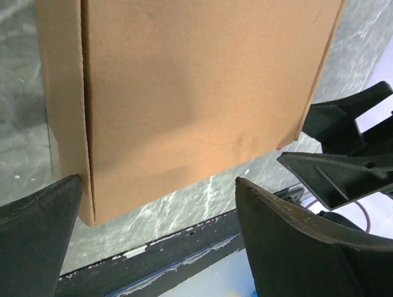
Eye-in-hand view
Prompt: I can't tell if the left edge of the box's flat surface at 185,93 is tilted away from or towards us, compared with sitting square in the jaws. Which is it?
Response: Towards.

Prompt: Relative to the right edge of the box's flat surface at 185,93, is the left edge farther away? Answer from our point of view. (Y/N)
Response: N

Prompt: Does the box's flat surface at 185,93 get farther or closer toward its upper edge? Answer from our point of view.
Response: Closer.

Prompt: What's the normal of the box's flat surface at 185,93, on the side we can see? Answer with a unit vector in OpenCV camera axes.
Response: x=0.69, y=0.41, z=-0.60

